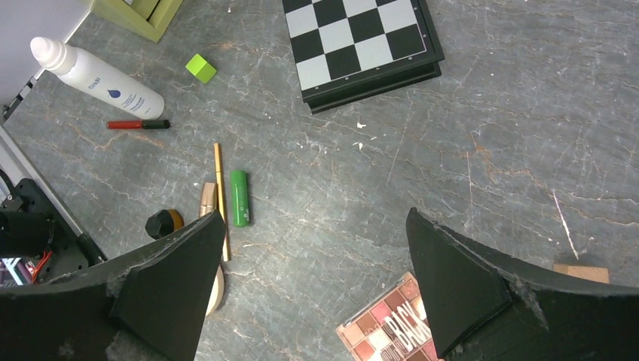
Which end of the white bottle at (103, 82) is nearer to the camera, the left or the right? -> the left end
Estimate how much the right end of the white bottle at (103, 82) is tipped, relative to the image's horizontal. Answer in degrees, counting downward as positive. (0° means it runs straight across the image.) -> 28
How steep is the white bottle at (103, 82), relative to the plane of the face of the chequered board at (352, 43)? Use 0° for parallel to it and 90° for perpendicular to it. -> 86 degrees
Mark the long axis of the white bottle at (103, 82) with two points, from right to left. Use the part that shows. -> (161, 113) and (30, 43)
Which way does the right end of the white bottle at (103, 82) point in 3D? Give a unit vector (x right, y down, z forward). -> [0.30, 0.21, 0.93]
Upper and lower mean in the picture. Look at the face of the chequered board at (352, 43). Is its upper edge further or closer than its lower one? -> further
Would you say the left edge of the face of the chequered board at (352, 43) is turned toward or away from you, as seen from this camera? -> away from me
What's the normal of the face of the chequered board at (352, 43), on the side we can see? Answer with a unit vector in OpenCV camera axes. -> [-0.25, -0.18, -0.95]
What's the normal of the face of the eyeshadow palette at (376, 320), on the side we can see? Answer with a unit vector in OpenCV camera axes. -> [-0.29, -0.21, -0.93]
